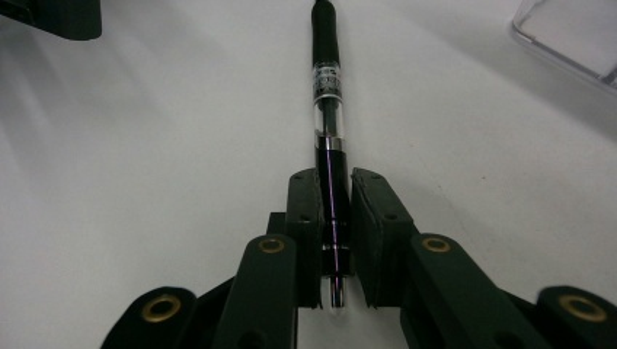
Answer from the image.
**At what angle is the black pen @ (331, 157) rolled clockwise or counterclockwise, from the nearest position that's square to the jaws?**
Counterclockwise by 2°

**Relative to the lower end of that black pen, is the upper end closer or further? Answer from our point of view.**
Further

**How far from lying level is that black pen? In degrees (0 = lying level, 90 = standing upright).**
1°

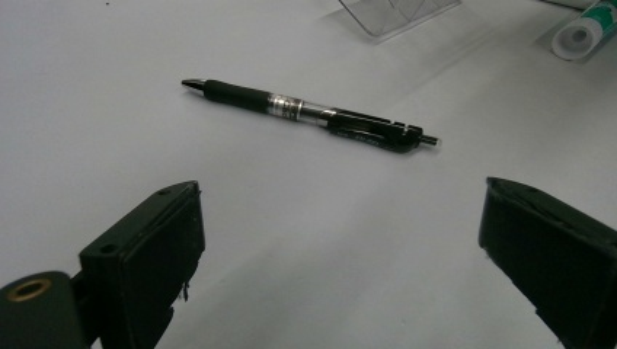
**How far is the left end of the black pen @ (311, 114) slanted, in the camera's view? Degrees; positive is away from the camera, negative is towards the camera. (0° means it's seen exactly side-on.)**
11

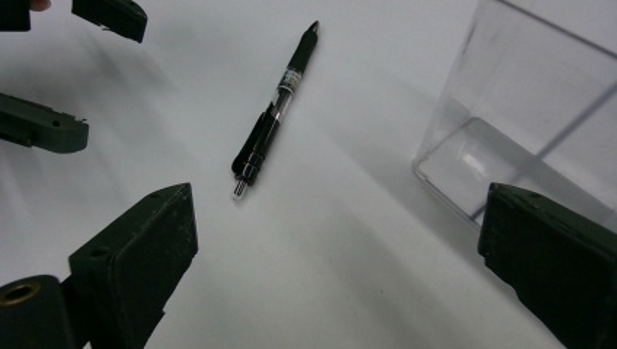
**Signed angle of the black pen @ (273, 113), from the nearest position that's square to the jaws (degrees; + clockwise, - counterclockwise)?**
27

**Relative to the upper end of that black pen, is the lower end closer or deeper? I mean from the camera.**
Closer

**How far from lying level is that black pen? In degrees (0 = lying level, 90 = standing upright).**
1°

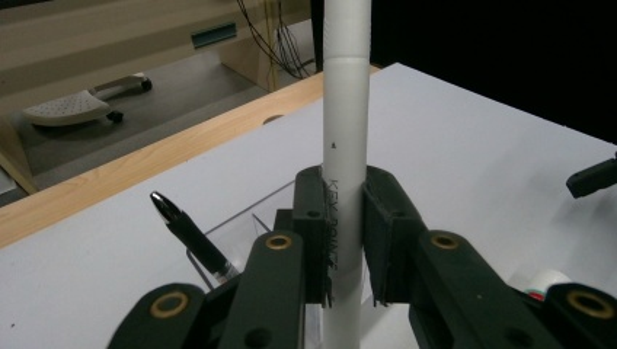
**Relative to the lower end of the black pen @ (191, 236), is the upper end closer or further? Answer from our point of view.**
Closer

